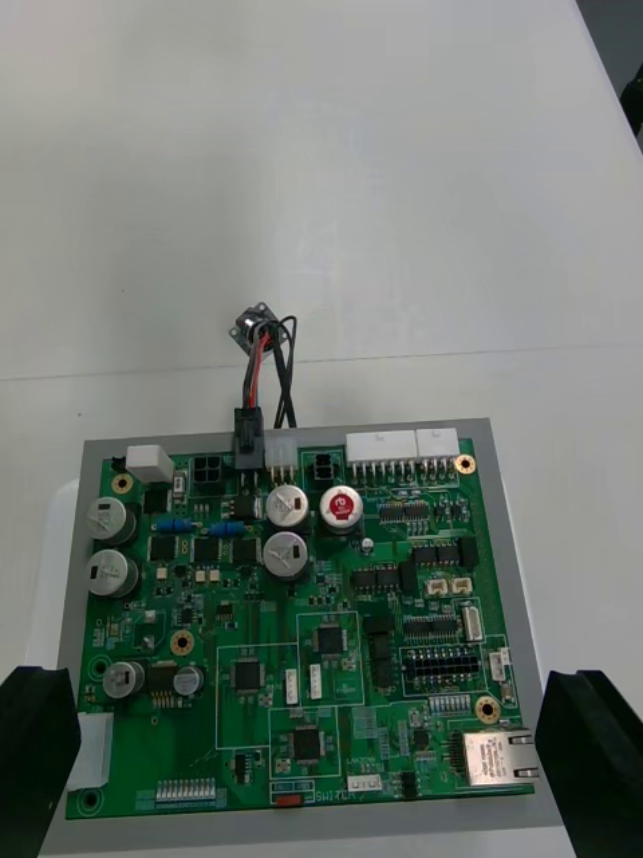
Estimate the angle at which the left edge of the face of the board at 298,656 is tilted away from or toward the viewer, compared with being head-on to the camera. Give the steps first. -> Normal (right, down, forward): x=-0.02, y=-0.37, z=-0.93
Result: Away by 3 deg
